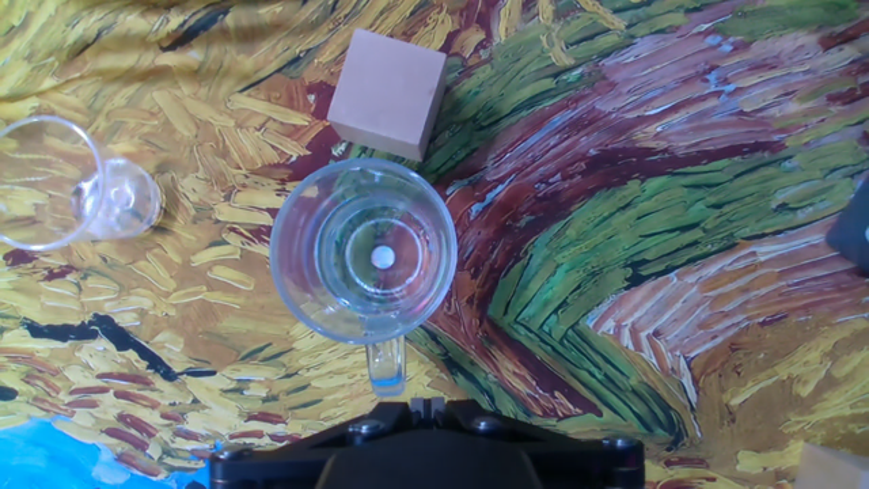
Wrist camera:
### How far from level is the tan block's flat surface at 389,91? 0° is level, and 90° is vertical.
0°.

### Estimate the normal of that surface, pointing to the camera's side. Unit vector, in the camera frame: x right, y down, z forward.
[-0.03, -0.04, -1.00]

